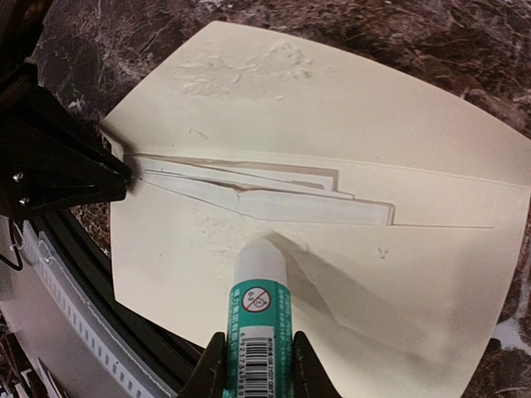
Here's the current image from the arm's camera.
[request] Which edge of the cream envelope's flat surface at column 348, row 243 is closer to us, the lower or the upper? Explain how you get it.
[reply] Normal (right, down, forward): (-0.42, 0.11, -0.90)
Result: Upper
